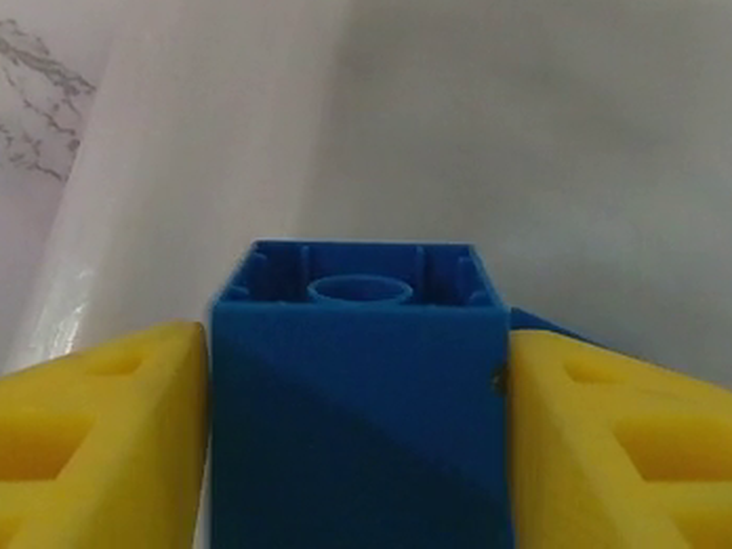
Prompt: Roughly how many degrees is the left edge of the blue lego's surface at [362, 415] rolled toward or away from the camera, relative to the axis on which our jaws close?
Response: 0°

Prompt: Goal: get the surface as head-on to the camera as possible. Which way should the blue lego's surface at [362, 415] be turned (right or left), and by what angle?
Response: 0°

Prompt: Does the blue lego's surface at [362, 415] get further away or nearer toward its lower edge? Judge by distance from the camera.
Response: further away

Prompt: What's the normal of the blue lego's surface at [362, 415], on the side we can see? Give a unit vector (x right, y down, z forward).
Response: (0.01, 0.20, -0.98)

